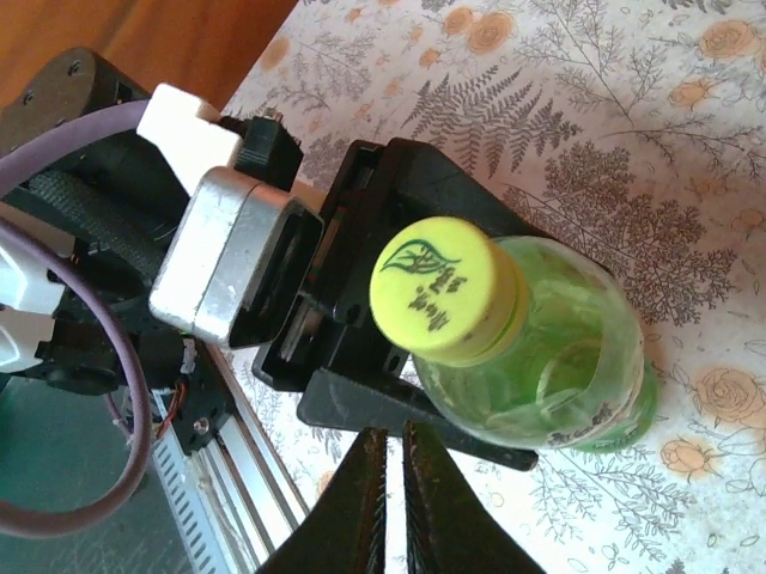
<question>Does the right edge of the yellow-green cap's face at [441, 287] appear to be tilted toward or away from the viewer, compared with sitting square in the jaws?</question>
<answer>Toward the viewer</answer>
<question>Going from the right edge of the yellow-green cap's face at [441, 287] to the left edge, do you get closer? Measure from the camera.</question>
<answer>No</answer>
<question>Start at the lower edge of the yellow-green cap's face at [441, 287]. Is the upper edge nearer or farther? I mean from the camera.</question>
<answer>Farther</answer>
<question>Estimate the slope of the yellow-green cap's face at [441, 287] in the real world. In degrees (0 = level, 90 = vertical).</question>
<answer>5°</answer>
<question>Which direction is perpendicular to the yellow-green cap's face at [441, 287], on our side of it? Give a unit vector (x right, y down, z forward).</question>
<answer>[-0.46, -0.26, -0.85]</answer>
